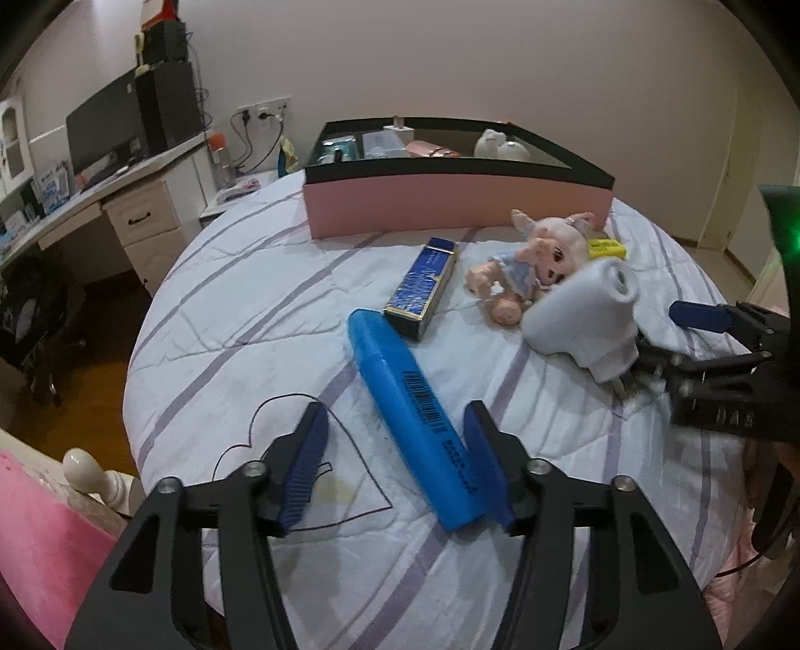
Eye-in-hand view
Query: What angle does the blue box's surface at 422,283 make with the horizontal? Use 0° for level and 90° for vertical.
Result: 1°
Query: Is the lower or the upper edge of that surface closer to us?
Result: The lower edge
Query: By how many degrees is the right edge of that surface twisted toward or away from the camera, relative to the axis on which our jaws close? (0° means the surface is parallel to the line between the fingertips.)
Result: Toward the camera by 1°
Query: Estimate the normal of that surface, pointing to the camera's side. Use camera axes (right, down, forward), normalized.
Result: (0.02, -0.69, -0.72)
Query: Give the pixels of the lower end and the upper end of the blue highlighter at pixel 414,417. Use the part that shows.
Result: 471,523 and 358,308
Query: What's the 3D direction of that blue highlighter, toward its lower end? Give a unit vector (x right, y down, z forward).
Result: (0.42, 0.70, -0.57)
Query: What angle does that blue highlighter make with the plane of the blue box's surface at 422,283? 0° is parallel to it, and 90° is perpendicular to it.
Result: 4°
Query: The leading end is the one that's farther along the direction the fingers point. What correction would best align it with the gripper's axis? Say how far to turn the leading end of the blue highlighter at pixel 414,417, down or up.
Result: Turn it down by 36°
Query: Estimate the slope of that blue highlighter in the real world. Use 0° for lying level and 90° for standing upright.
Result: 5°
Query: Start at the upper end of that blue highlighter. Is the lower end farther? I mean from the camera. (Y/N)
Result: N
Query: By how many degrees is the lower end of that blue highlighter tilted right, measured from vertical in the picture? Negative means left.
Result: 28
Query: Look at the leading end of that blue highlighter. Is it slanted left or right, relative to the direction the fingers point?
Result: Left
